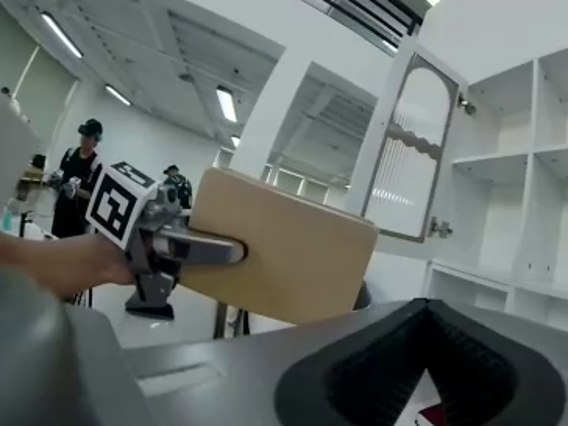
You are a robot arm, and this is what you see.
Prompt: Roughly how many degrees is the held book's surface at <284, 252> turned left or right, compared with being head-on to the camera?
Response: Left by 12°.

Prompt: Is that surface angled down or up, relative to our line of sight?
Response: Down.

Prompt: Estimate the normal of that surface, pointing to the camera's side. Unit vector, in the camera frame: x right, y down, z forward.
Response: [-0.21, 0.11, -0.97]

